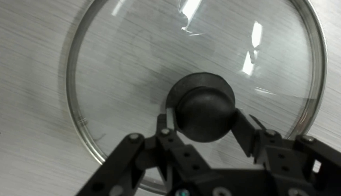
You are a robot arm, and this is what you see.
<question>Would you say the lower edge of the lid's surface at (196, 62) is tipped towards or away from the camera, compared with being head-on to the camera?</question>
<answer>away</answer>
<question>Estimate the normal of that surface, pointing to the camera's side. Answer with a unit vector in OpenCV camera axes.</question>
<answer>(0.04, 0.33, -0.94)</answer>
